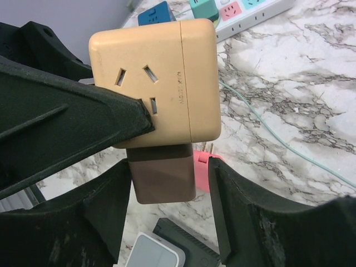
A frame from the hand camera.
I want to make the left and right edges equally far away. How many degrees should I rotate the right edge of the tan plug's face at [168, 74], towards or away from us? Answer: Turn it away from us by 5°
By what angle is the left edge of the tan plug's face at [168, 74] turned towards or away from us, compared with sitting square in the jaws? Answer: Away by 2°
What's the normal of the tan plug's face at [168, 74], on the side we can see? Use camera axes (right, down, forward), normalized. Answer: (-0.05, 0.25, -0.97)
